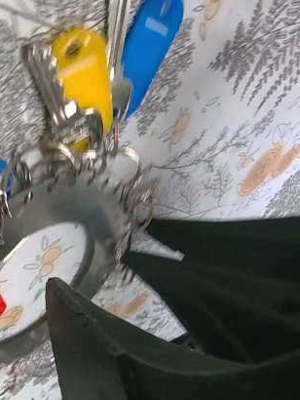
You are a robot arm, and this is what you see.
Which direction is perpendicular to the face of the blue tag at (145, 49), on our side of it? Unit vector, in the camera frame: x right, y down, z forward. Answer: (0.65, 0.55, -0.53)
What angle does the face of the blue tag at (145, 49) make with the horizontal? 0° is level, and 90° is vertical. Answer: 9°
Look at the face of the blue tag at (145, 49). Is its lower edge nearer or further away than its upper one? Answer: further away
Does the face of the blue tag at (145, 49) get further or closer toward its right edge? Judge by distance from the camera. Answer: further
